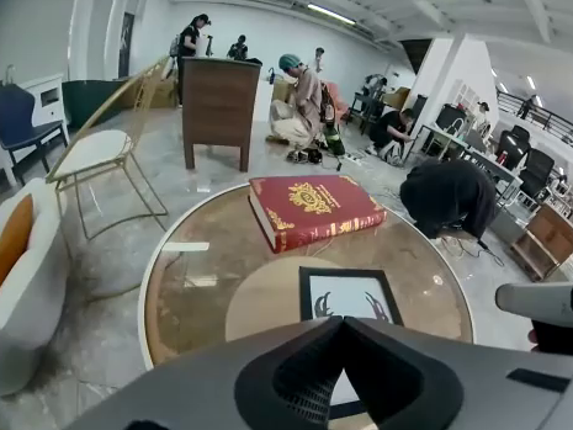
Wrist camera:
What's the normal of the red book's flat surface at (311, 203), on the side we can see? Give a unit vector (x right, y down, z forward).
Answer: [0.15, -0.76, -0.63]
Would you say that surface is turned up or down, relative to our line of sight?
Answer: Up
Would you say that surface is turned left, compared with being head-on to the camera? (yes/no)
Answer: No
